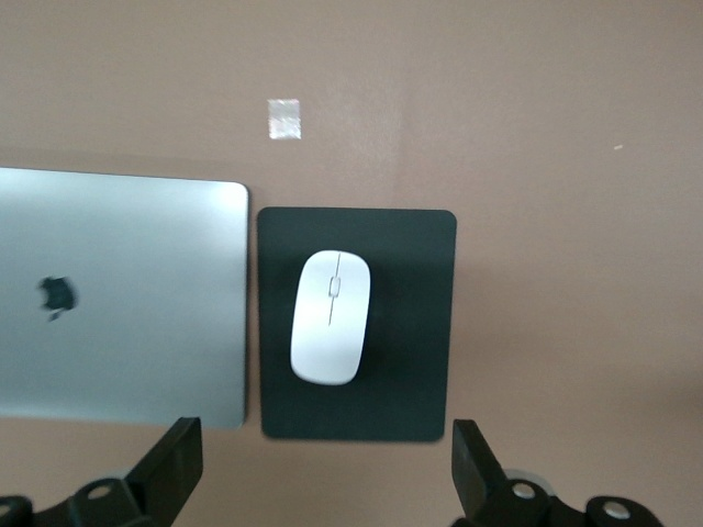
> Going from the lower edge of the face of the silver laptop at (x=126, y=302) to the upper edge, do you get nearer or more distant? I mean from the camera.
Nearer.
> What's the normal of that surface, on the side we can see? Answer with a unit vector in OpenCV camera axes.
[0.00, 0.16, -0.99]
